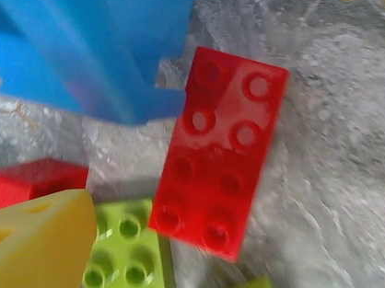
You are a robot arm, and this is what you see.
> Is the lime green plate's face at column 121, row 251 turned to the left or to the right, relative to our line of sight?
left
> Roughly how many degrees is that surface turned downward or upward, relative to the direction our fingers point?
30° up
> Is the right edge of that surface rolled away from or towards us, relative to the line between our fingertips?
towards
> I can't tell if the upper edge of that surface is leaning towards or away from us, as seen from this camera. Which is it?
towards
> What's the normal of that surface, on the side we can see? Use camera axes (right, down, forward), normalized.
x=-0.30, y=0.13, z=-0.95
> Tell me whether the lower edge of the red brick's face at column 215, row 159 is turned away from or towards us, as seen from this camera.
away
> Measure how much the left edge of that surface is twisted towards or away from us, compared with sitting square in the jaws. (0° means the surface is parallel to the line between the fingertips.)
8° away
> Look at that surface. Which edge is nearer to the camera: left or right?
right
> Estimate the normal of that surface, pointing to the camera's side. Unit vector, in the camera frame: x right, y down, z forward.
x=-0.27, y=0.16, z=-0.95
